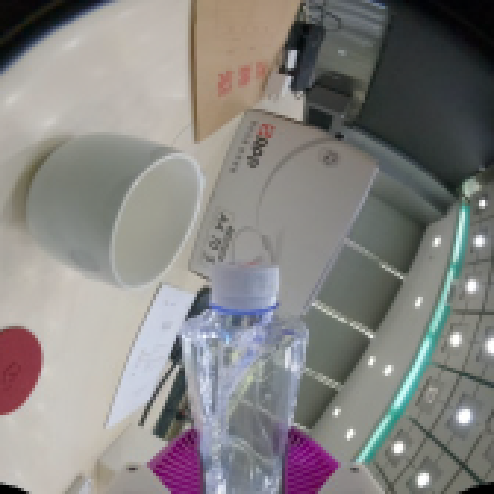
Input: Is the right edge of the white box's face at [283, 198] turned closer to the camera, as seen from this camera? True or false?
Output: true
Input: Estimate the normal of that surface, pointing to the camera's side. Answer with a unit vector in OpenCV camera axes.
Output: [-0.31, 0.17, -0.93]
